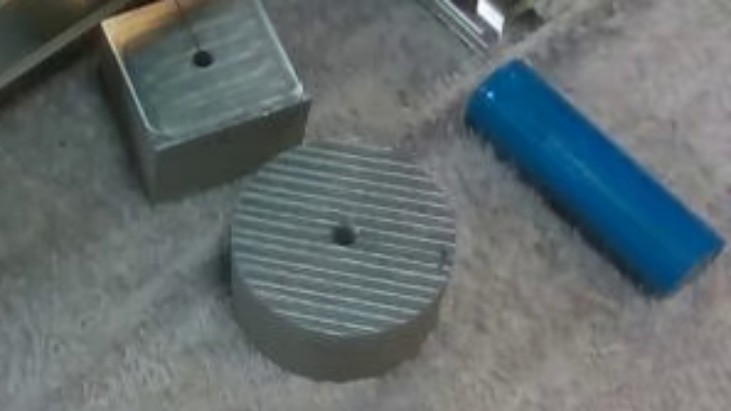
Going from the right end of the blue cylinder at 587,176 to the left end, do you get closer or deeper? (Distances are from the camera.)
deeper
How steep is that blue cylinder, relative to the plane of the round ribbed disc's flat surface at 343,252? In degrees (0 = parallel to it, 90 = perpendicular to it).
0°
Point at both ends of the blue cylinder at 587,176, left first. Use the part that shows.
485,80 and 693,276
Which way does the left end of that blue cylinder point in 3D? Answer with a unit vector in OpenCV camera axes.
x=-0.65, y=-0.70, z=0.29
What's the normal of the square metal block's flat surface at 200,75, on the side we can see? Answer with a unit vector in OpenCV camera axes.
x=0.08, y=-0.44, z=-0.89
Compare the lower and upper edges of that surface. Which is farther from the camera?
the upper edge
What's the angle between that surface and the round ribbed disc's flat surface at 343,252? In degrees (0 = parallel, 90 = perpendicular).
1°
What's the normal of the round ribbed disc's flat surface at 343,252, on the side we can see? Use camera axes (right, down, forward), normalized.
x=0.08, y=-0.45, z=-0.89
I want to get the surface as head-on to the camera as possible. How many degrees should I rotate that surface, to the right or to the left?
turn it to the left by 5°
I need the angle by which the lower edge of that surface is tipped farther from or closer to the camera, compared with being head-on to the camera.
closer to the camera by 25°
